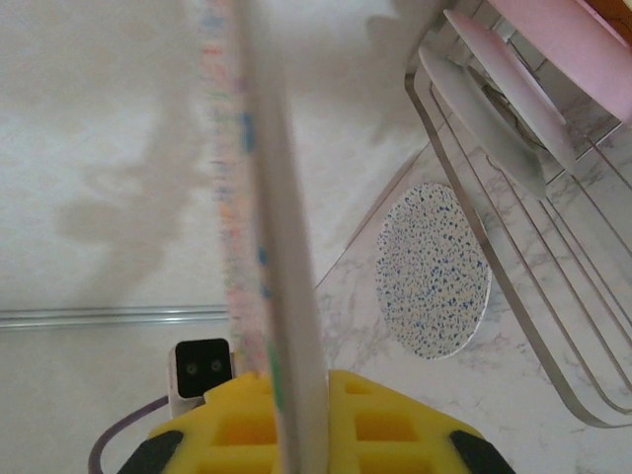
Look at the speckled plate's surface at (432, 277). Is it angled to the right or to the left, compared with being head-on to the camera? To the left.
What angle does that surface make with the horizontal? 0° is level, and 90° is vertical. 1°.
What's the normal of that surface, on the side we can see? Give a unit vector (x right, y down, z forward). (-0.92, -0.04, -0.40)
